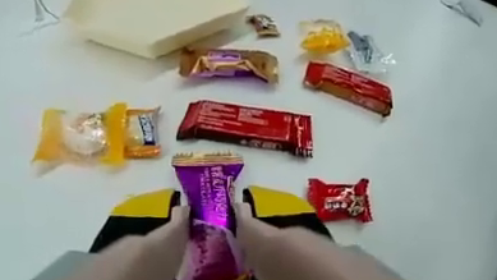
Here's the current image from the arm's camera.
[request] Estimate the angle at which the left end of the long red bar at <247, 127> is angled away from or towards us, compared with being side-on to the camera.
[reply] 2° towards us
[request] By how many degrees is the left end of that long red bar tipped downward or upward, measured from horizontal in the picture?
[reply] 10° upward
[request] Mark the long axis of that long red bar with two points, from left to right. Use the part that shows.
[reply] <180, 114> and <315, 137>
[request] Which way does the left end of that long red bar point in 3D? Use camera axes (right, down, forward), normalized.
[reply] x=-0.98, y=-0.18, z=-0.04
